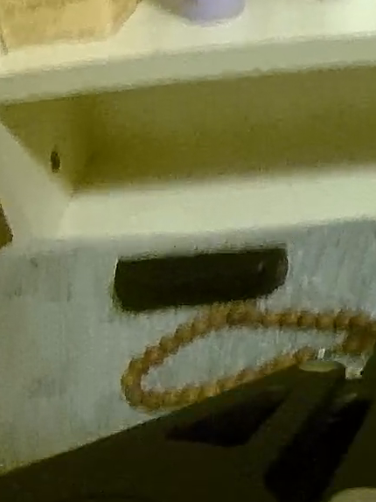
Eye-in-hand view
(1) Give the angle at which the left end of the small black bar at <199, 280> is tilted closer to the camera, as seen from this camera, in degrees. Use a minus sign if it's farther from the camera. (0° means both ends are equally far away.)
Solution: -9
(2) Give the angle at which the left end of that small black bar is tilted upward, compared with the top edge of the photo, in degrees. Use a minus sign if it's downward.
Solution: -5
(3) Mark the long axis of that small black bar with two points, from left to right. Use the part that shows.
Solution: <110, 287> and <290, 271>
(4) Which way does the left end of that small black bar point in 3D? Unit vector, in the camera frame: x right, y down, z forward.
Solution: [-0.98, 0.10, 0.17]
